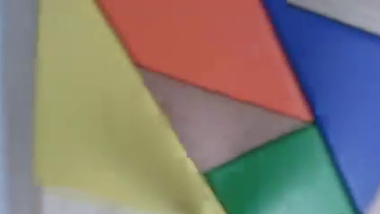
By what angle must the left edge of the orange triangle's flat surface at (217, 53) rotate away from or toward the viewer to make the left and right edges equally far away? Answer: turn it toward the viewer by 7 degrees
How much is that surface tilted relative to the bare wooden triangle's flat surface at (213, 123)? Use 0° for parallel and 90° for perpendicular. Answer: 2 degrees
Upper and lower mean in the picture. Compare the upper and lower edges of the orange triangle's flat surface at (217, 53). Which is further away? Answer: lower
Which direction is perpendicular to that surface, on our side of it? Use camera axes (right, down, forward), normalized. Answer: [-0.19, 0.30, -0.94]
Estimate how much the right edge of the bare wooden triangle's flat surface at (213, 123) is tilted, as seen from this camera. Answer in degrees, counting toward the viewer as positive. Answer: 7
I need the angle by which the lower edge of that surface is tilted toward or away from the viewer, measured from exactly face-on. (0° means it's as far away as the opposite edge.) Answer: away by 17 degrees
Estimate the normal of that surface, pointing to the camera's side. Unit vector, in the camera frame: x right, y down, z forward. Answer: [-0.17, 0.26, -0.95]
